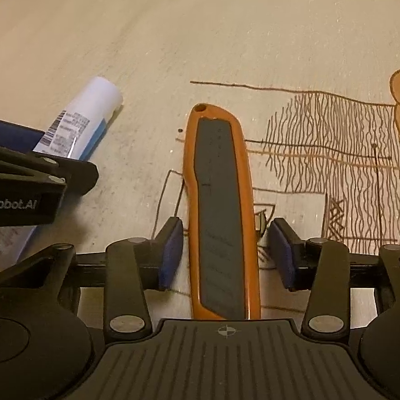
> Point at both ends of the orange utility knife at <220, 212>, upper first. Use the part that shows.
<211, 103> and <230, 321>
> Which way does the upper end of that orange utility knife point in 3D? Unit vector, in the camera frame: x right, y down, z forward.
x=-0.03, y=-0.81, z=0.58
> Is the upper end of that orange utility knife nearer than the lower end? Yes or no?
no
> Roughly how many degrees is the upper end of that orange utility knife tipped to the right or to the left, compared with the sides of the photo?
to the left by 5 deg
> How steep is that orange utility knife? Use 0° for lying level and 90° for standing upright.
5 deg
